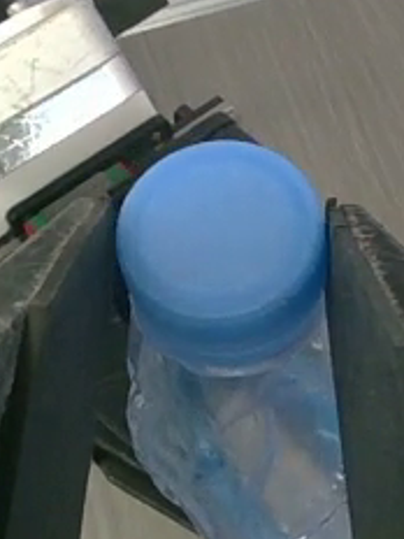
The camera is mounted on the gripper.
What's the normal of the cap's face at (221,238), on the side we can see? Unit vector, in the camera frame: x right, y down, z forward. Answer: [-0.14, -0.40, -0.90]
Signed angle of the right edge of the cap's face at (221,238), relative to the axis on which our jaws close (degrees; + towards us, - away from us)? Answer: 7
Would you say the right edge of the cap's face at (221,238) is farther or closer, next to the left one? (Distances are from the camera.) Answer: closer
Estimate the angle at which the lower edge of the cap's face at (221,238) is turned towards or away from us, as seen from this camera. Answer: towards us by 26°
